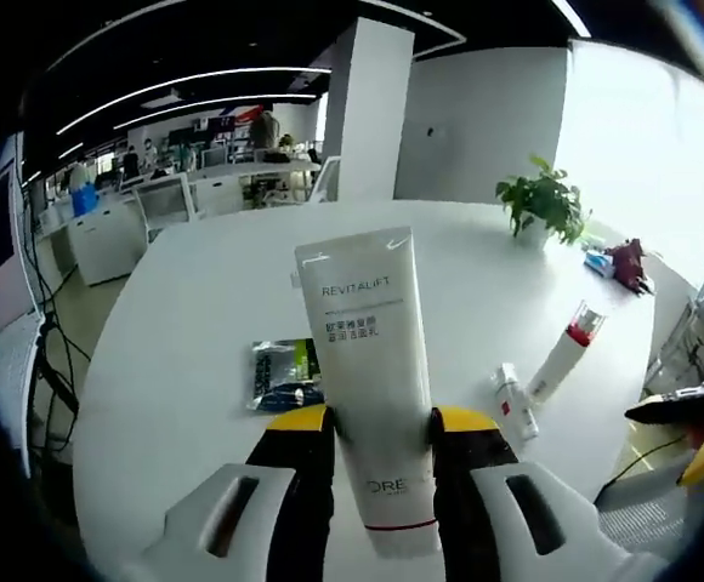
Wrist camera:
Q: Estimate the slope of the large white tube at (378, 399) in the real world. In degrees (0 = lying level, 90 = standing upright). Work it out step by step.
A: Ends: upper (349, 234); lower (411, 557)
Axis, lower to upper (right, down, forward): [-0.17, -0.99, 0.00]
Up: [0.04, -0.83, -0.55]
Result: 54°
